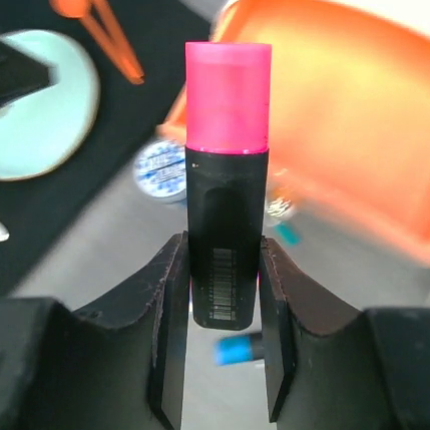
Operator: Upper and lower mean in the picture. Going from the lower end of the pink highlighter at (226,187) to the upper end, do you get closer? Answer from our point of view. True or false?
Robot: true
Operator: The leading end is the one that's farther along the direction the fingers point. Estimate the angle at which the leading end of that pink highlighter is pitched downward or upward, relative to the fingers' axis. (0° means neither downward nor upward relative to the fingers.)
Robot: upward by 63°
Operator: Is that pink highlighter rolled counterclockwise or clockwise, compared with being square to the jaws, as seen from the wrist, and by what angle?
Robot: clockwise by 1°
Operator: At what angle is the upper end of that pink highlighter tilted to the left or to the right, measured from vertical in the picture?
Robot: to the right by 1°
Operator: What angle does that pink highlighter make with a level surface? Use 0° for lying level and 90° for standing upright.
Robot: 32°
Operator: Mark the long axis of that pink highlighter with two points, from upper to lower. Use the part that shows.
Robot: (229,43) and (224,329)
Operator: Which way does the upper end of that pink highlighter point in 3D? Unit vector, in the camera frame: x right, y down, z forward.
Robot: (0.00, -0.90, -0.44)
